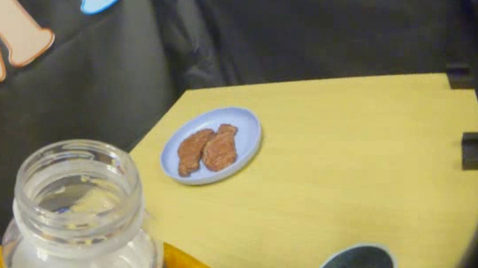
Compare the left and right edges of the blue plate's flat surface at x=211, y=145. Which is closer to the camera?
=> the right edge
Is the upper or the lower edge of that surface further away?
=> the upper edge
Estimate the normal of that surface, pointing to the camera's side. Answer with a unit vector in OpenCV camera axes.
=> (-0.21, -0.79, -0.57)
